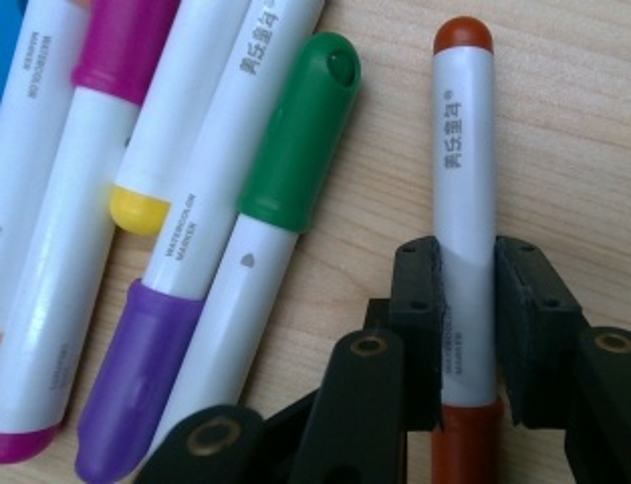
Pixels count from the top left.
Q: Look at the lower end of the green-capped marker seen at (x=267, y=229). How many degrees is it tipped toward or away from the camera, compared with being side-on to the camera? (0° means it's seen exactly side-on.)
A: 5 deg away from the camera
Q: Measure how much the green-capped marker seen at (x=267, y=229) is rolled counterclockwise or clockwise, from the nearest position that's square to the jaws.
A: 21 deg clockwise
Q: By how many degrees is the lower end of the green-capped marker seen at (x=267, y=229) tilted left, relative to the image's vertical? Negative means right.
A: 21
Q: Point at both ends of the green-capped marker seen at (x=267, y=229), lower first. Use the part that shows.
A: (x=188, y=440) and (x=340, y=35)
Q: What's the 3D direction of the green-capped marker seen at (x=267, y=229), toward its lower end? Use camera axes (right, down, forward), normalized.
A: (-0.34, 0.94, 0.06)
